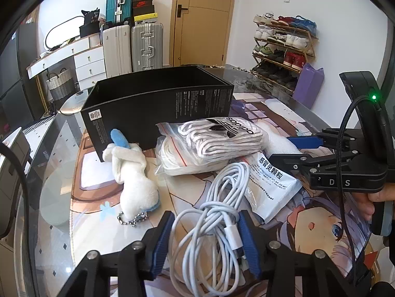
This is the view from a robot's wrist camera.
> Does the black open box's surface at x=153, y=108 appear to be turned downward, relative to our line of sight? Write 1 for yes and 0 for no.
1
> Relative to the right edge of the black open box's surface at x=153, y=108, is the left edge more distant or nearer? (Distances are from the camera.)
nearer
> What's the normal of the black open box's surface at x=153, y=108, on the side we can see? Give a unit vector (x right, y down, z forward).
x=0.38, y=0.60, z=-0.70
